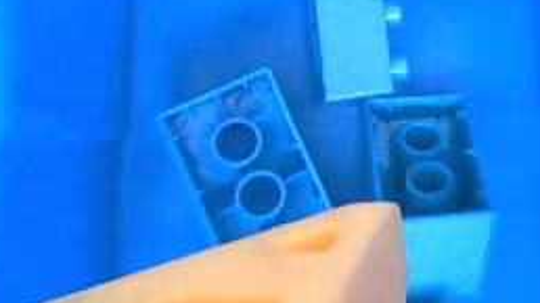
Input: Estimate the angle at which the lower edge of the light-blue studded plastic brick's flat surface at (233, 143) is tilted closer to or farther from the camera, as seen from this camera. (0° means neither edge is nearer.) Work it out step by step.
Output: Normal (right, down, forward): (-0.01, 0.04, -1.00)
Result: Farther from the camera by 2°
